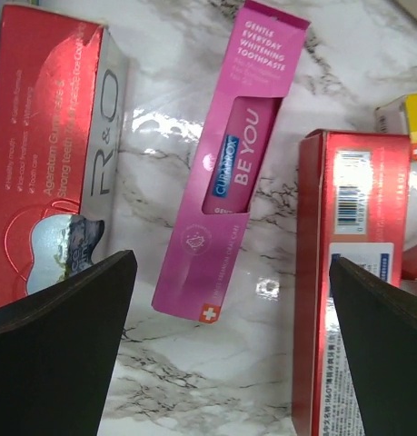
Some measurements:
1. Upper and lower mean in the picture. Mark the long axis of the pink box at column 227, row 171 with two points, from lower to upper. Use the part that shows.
column 182, row 318 and column 276, row 9
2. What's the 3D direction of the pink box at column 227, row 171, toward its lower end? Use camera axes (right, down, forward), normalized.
[-0.29, 0.96, 0.06]
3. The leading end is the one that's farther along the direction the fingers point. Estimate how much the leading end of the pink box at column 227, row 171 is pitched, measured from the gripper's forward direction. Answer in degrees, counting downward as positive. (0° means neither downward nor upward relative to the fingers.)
-42
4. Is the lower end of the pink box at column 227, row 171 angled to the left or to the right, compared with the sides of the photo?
Left
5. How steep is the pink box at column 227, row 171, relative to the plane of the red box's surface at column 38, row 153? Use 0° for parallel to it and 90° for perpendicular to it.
3°
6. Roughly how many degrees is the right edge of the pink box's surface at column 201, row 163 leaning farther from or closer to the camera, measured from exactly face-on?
3° farther
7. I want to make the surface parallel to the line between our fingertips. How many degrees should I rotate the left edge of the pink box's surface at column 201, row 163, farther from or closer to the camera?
Turn it 10° farther from the camera
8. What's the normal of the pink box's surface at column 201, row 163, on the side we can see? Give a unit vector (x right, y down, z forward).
[0.07, 0.10, -0.99]
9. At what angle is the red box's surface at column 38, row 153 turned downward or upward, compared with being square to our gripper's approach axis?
42° up
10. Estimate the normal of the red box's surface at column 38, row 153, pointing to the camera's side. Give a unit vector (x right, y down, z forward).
[0.05, 0.13, -0.99]
